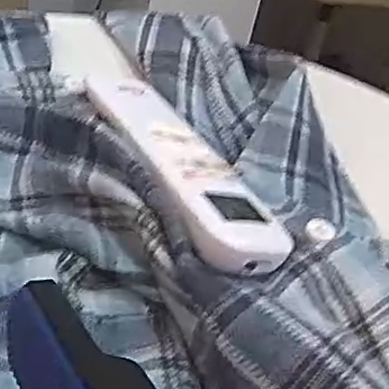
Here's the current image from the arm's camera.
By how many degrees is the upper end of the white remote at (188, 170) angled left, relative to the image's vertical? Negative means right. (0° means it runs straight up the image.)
39
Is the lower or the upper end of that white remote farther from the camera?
Upper
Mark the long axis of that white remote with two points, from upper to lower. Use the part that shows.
(101, 69) and (269, 275)
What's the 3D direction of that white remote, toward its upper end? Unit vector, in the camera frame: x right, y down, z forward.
x=-0.46, y=-0.55, z=0.70
